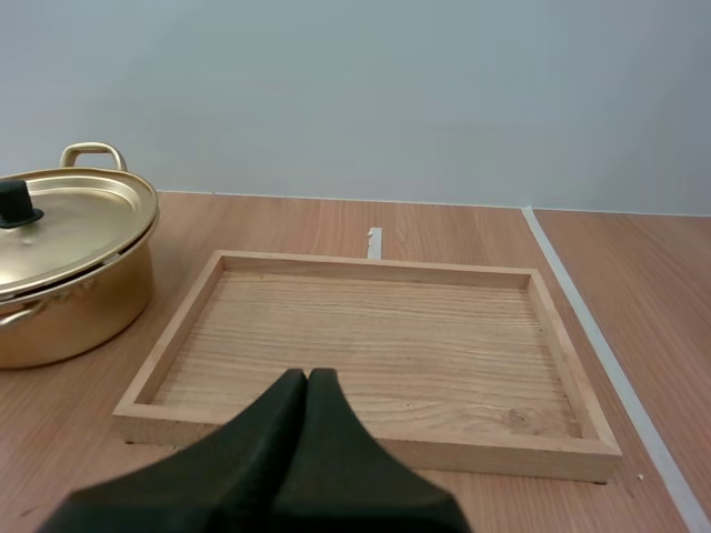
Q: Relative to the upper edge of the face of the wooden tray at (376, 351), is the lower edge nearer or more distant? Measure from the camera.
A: nearer
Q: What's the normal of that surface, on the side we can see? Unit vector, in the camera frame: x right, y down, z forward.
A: x=0.01, y=-0.81, z=-0.58
